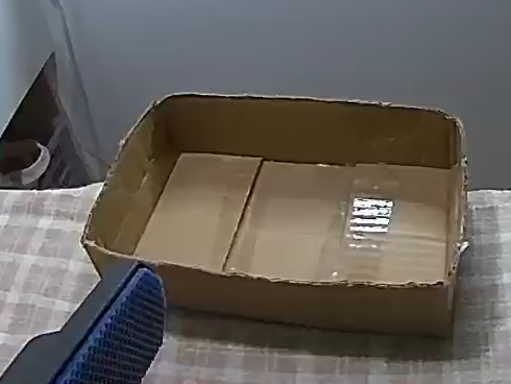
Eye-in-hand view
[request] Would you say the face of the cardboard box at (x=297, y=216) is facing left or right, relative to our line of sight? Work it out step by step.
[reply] Normal (right, down, forward): (-0.17, -0.67, -0.72)
Result: Left.
